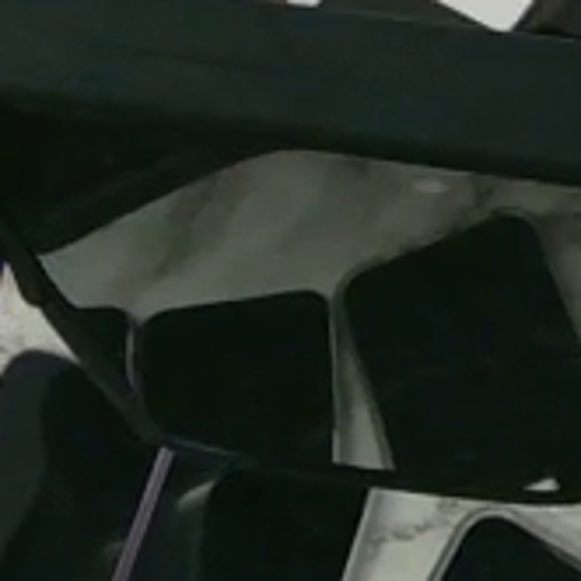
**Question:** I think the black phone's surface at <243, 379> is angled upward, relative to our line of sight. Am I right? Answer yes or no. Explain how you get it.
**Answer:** Normal (right, down, forward): x=-0.15, y=0.89, z=-0.44
Result: no

